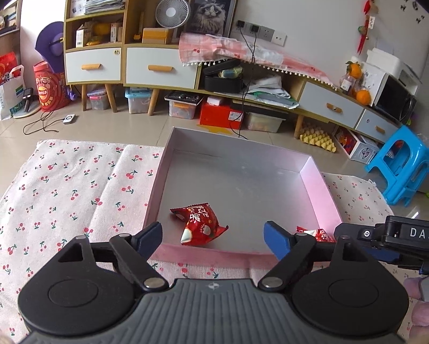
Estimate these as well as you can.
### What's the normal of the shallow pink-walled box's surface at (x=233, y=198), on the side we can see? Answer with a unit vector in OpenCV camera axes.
[0.22, -0.71, -0.67]

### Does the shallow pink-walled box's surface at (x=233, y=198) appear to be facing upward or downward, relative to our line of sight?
Up

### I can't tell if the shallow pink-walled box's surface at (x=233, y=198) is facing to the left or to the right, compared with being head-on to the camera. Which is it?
Right

